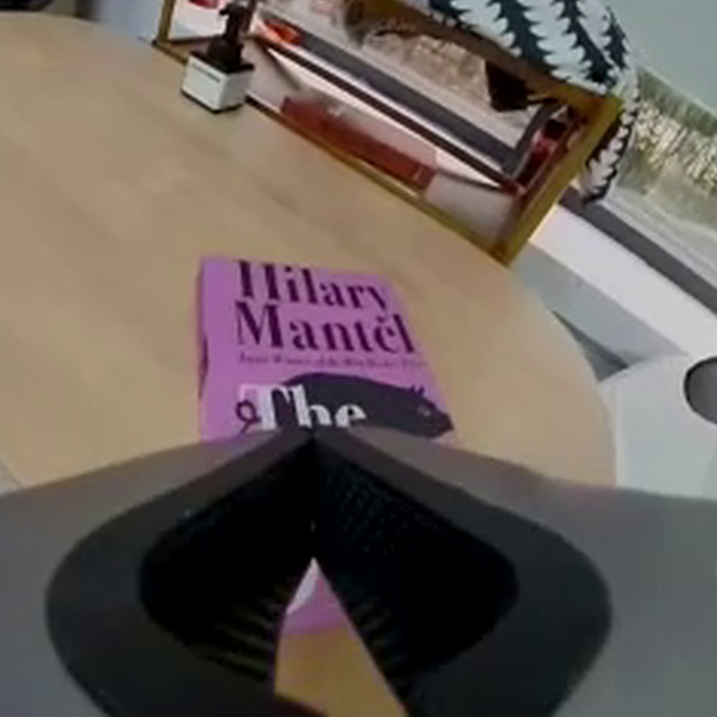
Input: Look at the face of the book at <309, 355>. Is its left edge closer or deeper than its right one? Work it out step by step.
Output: Normal (right, down, forward): x=0.40, y=-0.57, z=-0.72
Result: closer
